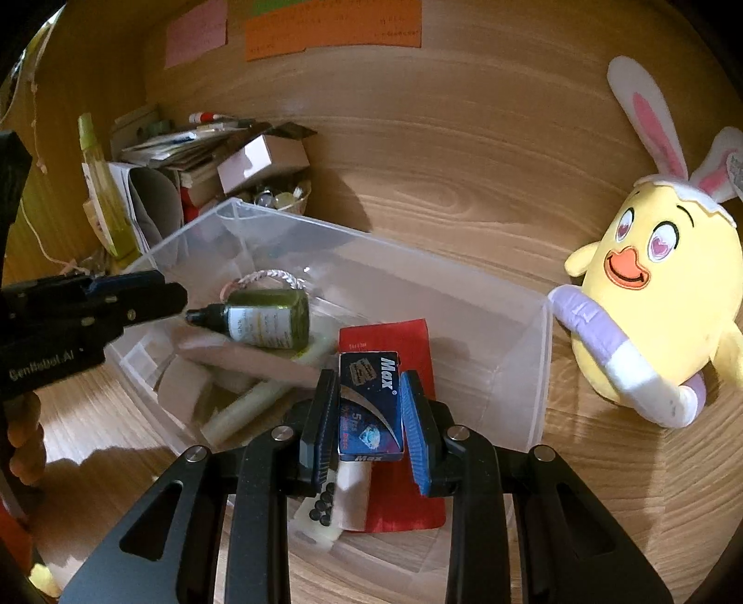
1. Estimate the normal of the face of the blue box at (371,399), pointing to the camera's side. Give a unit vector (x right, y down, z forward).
[0.06, -0.61, -0.79]
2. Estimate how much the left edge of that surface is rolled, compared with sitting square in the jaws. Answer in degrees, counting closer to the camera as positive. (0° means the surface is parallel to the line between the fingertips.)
2
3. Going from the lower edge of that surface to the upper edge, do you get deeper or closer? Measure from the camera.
deeper
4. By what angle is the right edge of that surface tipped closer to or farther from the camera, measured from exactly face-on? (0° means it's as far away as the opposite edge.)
4° farther
